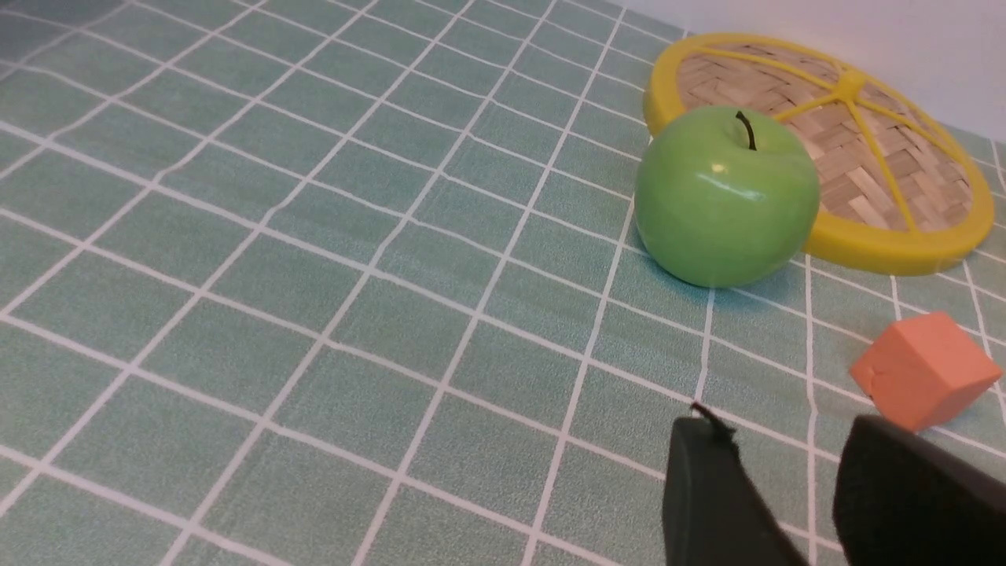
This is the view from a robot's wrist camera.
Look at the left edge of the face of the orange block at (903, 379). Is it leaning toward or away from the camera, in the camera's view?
Away
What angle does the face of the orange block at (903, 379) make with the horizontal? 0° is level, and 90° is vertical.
89°
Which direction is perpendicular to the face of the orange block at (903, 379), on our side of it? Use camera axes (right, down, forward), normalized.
(-0.89, 0.15, -0.44)
